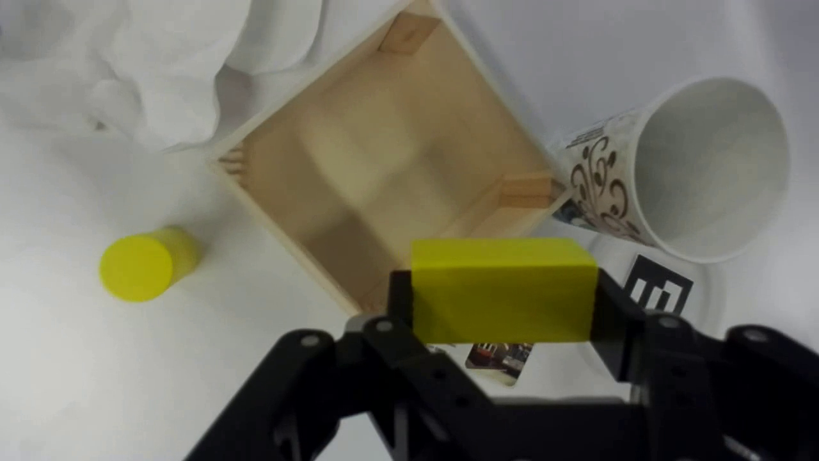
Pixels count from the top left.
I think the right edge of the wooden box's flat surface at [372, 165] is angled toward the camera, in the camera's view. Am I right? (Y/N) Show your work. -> Normal (right, down, forward): x=0.25, y=0.07, z=-0.97
Result: N
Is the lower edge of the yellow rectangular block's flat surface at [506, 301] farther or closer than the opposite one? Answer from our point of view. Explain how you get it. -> Normal (right, down, forward): x=0.04, y=0.28, z=-0.96
Result: farther
